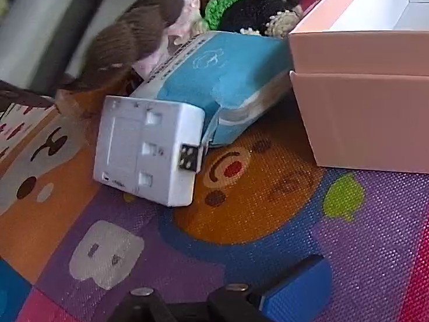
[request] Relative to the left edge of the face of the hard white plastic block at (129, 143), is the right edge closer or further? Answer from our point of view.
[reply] Closer
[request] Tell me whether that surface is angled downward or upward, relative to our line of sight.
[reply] Up
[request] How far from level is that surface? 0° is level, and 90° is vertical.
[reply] 38 degrees
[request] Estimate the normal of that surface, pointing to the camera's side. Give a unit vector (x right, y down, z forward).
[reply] [-0.55, -0.15, -0.82]
